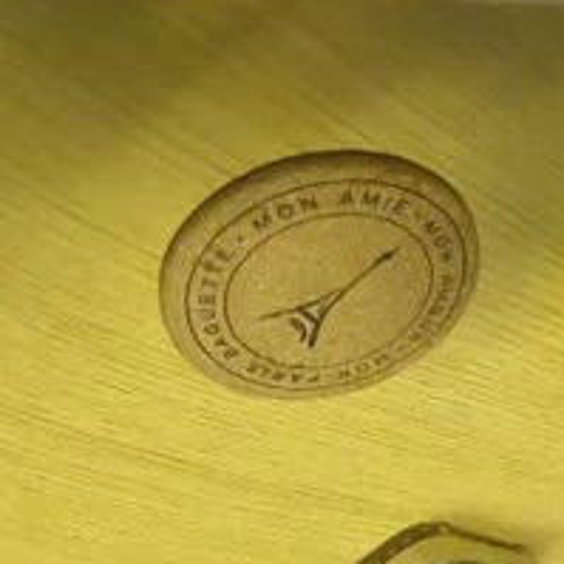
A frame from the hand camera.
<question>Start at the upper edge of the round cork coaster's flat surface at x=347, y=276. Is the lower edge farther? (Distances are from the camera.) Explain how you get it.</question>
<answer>Normal (right, down, forward): [0.21, 0.67, -0.71]
Result: yes</answer>
